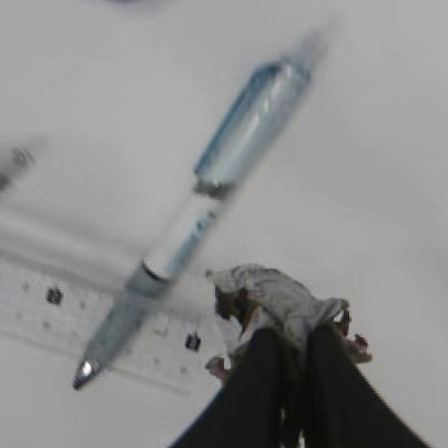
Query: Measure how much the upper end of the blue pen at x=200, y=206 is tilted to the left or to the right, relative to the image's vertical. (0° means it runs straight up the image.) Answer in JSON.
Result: {"direction": "right", "degrees": 33}
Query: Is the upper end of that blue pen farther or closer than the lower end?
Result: closer
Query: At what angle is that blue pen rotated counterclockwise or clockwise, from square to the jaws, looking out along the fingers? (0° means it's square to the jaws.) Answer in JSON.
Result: {"direction": "CW", "degrees": 34}
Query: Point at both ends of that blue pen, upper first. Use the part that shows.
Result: x=313, y=29 and x=79, y=391
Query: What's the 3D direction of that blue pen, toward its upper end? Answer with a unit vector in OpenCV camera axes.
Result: x=0.53, y=-0.81, z=-0.23
